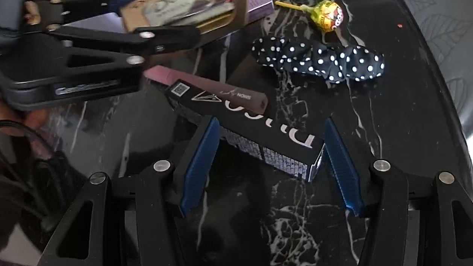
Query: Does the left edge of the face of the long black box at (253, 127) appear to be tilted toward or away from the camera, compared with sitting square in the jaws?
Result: away
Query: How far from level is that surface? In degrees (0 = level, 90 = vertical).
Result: 2°
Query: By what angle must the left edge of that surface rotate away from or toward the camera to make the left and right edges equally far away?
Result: turn it toward the camera by 14°
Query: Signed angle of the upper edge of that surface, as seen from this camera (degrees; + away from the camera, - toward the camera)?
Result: 23
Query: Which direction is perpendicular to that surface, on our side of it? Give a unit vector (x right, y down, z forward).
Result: [-0.28, -0.36, -0.89]
